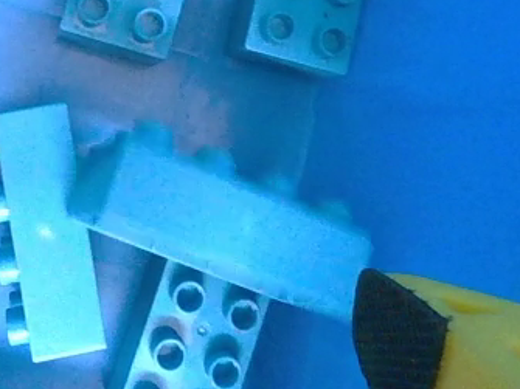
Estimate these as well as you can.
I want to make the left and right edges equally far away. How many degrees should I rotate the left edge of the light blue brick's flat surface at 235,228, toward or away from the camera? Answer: Turn it away from the camera by 18°
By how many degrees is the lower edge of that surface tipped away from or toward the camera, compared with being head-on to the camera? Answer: Away from the camera by 11°
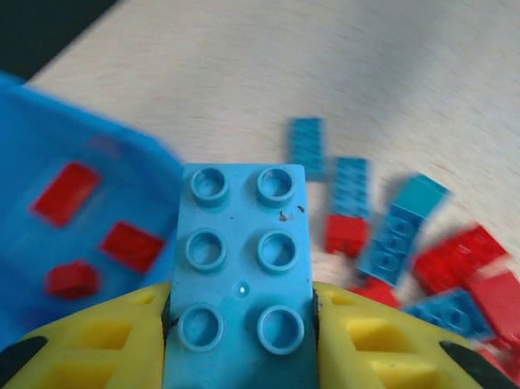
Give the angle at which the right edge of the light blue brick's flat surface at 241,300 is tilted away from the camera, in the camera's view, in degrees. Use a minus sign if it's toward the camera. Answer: -4
